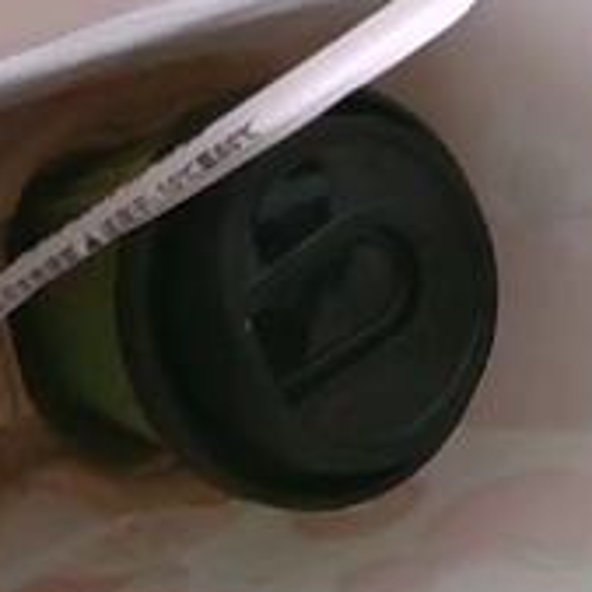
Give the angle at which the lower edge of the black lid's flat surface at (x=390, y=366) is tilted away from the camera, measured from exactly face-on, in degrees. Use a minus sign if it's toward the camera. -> 2
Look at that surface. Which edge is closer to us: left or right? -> Left
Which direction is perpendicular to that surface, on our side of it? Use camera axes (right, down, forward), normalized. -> x=0.56, y=0.00, z=-0.83
